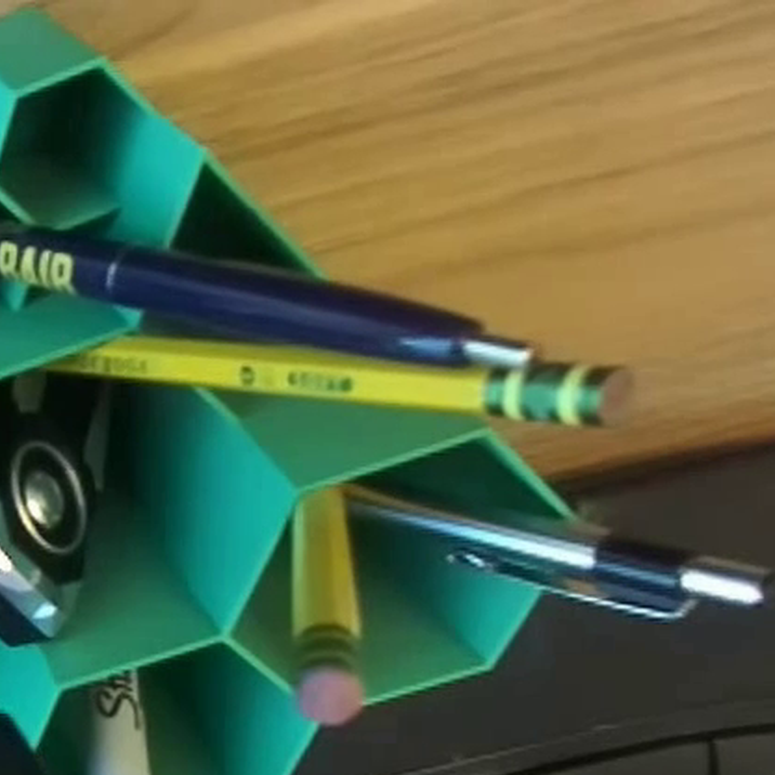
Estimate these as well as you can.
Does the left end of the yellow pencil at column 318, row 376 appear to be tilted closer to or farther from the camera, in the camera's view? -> farther
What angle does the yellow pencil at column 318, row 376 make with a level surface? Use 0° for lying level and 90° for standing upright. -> 60°
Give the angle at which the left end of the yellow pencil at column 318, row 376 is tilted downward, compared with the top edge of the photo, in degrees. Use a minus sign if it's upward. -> -6
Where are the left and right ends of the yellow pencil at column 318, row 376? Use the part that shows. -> column 52, row 348 and column 628, row 408
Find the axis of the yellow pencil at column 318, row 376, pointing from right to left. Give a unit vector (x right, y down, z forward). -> [-0.80, -0.13, 0.59]
